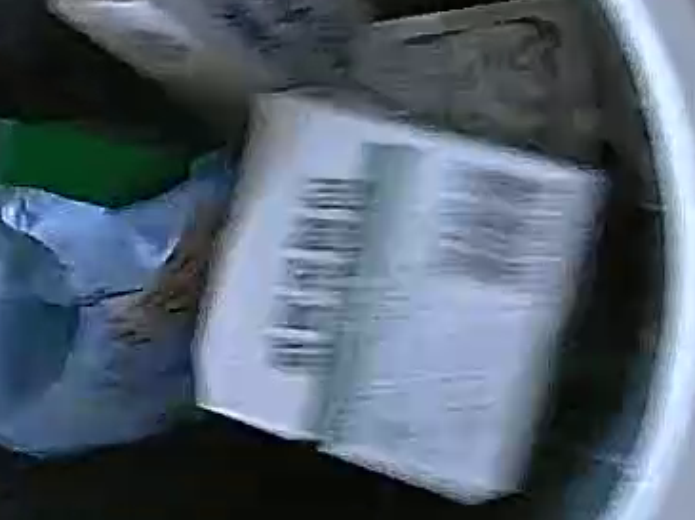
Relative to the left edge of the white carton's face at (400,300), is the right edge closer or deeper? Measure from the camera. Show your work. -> Normal (right, down, forward): x=-0.24, y=0.07, z=-0.97
Result: closer
